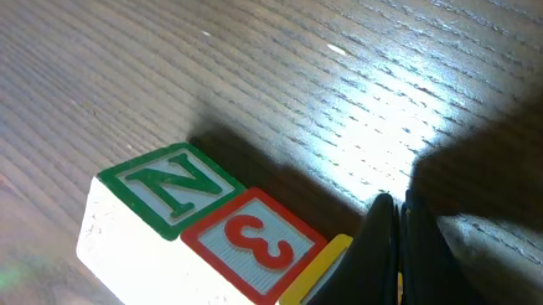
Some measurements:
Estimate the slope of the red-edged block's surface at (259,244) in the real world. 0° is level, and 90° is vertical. 87°
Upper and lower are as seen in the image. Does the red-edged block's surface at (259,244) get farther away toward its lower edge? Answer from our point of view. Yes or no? no
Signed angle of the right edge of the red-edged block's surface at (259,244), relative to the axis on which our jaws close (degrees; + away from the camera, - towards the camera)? 23
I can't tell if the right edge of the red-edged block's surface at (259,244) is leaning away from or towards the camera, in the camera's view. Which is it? away from the camera
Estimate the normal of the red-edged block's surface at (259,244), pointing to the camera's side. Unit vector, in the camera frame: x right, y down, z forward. (0.25, -0.75, -0.61)
